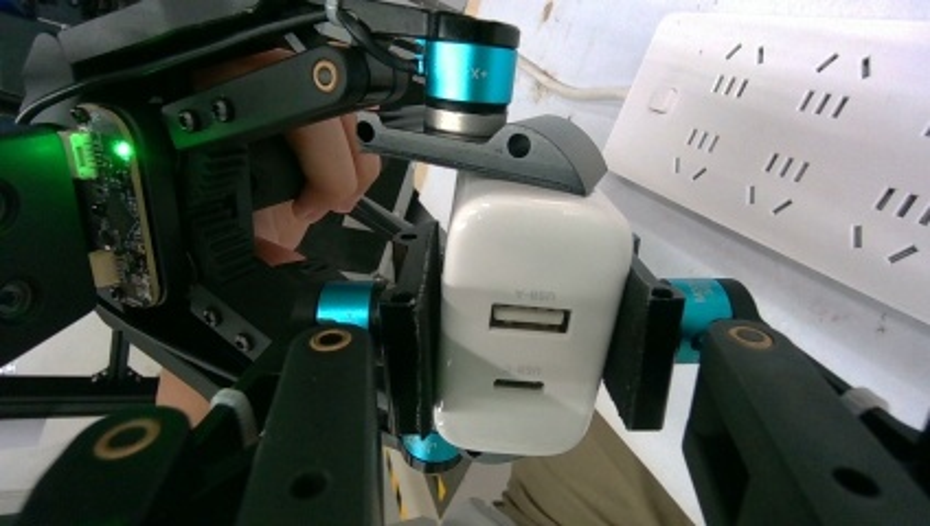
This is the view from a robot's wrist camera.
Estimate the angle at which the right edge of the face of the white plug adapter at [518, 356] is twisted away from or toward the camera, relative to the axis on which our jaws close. 1° toward
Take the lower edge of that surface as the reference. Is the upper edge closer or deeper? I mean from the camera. closer
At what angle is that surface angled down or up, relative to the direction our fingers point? 2° down
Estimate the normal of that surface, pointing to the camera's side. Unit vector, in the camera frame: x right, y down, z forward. (0.00, 0.33, -0.94)
